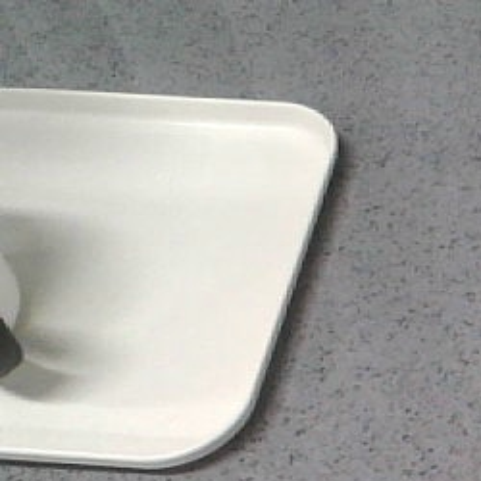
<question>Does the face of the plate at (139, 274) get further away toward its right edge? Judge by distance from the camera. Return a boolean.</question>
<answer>False</answer>
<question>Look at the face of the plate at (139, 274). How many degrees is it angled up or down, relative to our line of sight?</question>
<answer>Up by 46 deg.</answer>
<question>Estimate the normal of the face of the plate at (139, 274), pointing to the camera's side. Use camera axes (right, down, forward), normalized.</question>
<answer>(-0.26, -0.71, -0.65)</answer>
